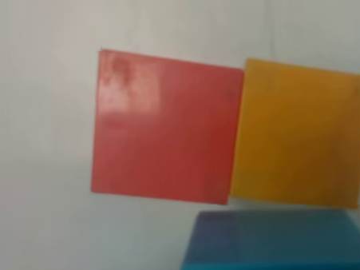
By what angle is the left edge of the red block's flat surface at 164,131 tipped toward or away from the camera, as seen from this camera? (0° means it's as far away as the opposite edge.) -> Away by 7°
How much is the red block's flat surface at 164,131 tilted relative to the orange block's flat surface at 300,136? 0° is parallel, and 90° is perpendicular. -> 3°
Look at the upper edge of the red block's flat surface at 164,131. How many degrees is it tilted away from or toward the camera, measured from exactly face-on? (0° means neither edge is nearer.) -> 0°
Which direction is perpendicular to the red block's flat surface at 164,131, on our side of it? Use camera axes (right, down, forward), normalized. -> [-0.09, 0.00, -1.00]
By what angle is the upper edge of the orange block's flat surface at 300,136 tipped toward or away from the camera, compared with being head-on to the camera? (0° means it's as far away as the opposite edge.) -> Toward by 3°
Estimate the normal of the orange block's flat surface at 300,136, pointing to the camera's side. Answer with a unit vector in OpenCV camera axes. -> [-0.06, 0.04, -1.00]
